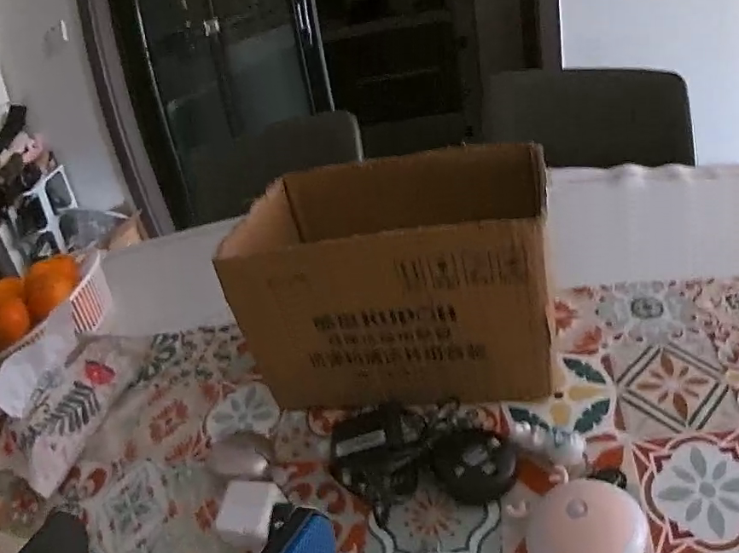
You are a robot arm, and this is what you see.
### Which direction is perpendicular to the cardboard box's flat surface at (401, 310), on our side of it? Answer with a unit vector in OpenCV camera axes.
(-0.21, 0.57, -0.80)

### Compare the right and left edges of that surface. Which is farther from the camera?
Left

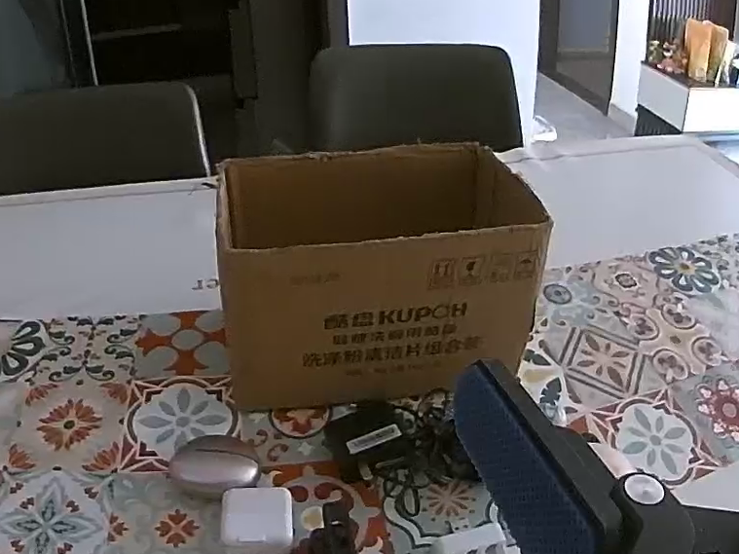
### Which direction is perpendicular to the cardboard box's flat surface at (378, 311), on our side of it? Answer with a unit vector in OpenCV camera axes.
(0.20, 0.59, -0.78)

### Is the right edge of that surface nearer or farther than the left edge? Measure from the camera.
Farther

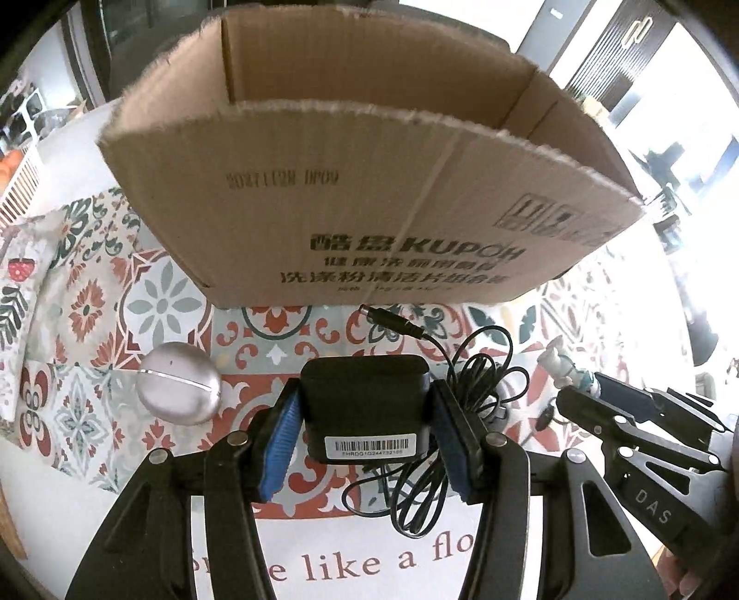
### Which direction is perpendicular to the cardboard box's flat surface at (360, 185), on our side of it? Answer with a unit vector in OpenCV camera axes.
(0.08, 0.94, -0.33)

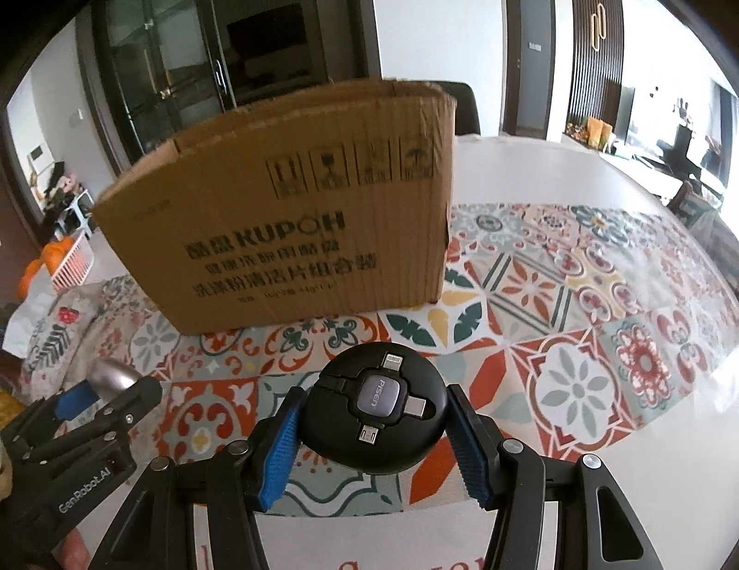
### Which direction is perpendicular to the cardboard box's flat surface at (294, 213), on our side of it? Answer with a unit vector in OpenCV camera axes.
(0.08, 0.73, -0.68)

